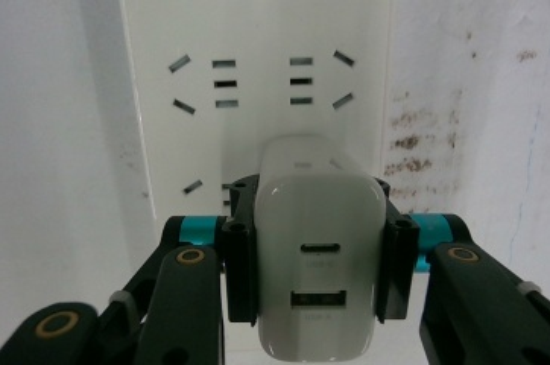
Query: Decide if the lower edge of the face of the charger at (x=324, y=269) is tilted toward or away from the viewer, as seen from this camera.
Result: away from the viewer
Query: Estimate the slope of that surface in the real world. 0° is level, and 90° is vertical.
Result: 3 deg
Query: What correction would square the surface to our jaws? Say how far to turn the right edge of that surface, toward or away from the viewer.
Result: turn it 1 deg toward the viewer
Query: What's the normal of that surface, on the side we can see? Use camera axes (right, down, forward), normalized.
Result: (0.04, 0.26, -0.96)
